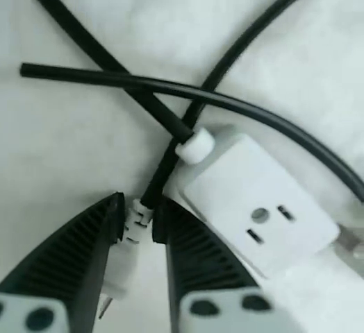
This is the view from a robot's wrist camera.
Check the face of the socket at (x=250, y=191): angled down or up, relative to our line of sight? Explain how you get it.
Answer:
Normal (right, down, forward): [0.06, 0.35, -0.94]
Result: down
